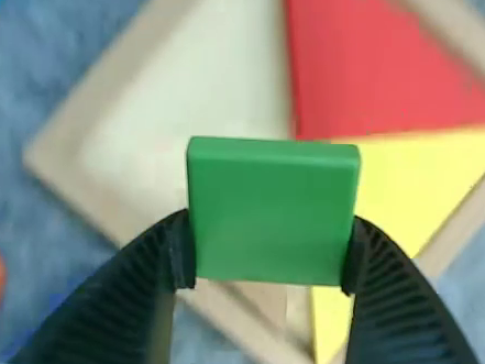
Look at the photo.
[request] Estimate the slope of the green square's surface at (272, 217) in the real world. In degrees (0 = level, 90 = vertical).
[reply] 28 deg.
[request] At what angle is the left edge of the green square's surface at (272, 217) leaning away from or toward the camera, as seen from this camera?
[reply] 7 deg away from the camera.
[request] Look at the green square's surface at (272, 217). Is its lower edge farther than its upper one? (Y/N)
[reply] Y
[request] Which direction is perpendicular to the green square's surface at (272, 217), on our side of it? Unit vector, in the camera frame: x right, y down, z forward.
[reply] x=-0.14, y=0.57, z=-0.81
